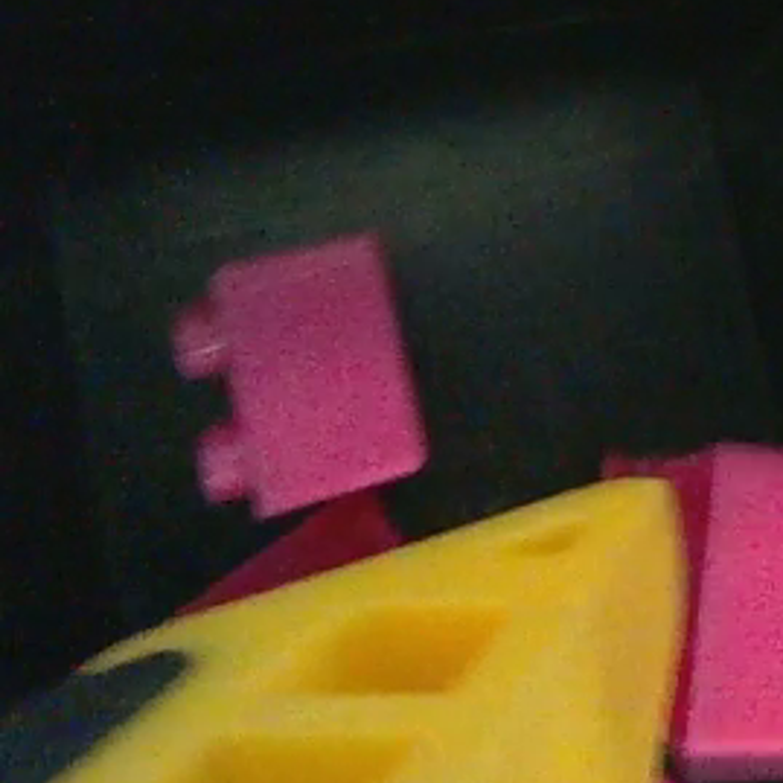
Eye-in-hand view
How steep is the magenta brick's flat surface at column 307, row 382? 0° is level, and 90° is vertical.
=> 1°.
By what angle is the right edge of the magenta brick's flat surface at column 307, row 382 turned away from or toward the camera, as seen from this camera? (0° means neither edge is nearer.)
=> Toward the camera by 5°.
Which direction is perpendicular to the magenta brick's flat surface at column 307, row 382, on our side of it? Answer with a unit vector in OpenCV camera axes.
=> x=-0.03, y=0.02, z=-1.00
